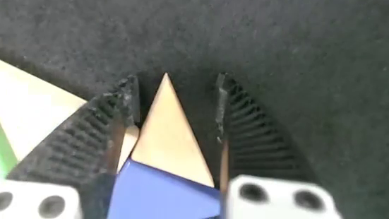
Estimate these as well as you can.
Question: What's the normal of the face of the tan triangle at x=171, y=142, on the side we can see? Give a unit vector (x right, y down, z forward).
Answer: (0.14, 0.42, -0.90)

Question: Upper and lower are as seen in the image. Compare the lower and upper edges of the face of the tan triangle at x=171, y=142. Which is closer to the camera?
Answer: upper

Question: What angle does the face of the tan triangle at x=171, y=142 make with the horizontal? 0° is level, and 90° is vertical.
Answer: 4 deg

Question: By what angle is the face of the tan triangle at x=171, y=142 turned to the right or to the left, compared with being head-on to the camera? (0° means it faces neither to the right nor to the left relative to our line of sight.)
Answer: 5 deg right

